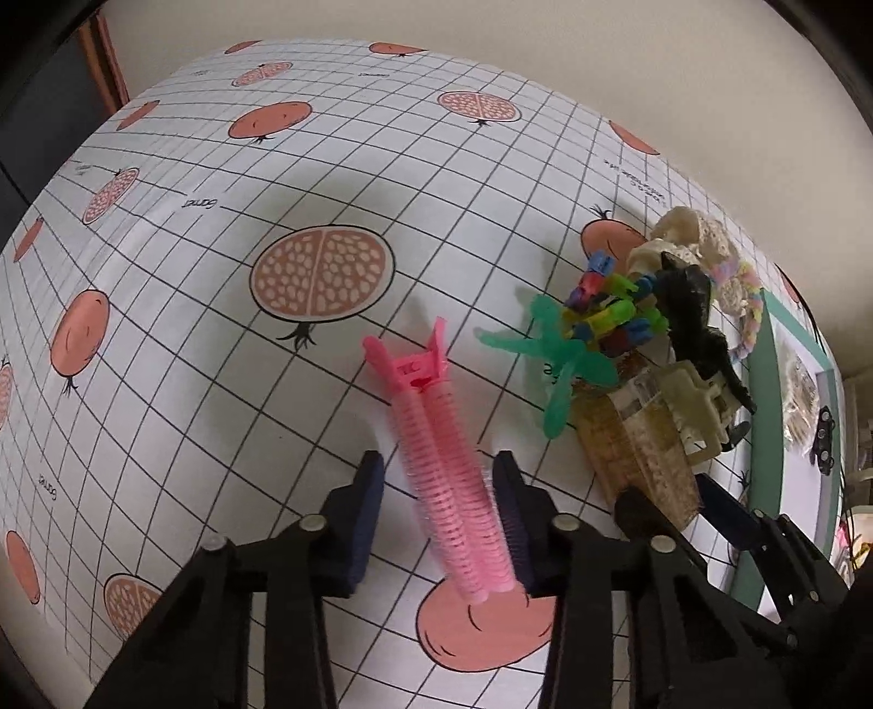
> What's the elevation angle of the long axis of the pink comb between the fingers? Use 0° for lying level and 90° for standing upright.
6 deg
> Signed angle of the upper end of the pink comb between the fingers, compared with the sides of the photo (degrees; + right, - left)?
-19
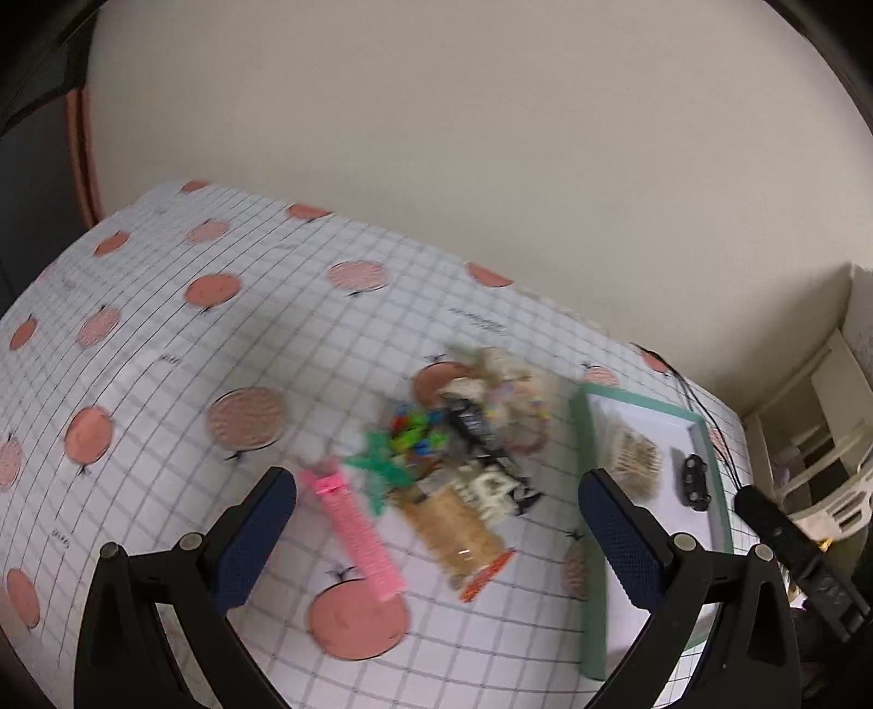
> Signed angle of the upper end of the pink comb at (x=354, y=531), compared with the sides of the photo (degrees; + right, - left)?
-30
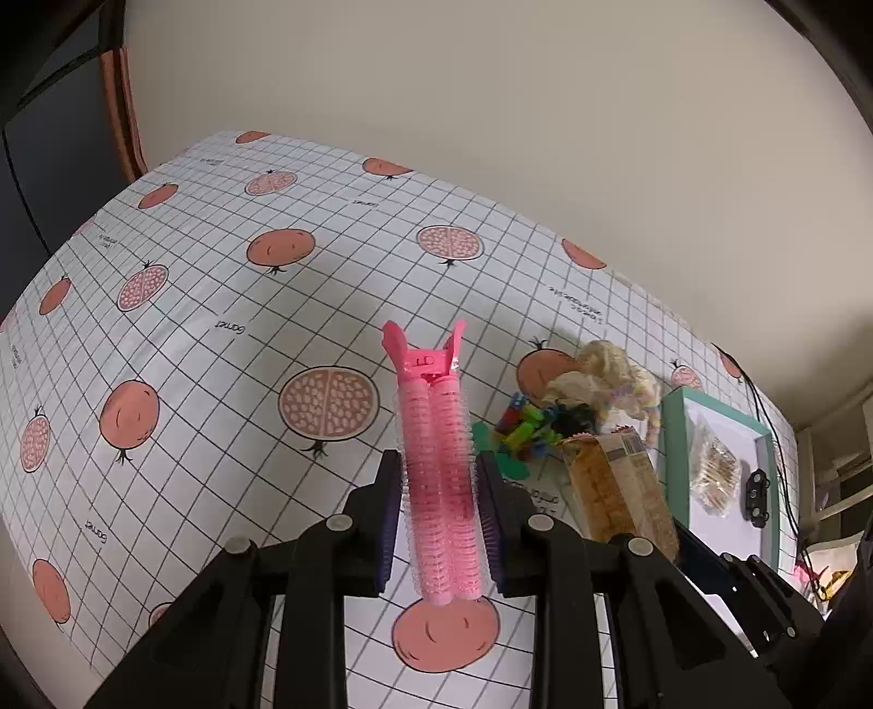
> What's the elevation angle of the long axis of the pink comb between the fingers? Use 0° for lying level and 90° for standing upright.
13 deg
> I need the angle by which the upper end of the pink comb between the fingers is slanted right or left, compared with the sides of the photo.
Left by 5 deg
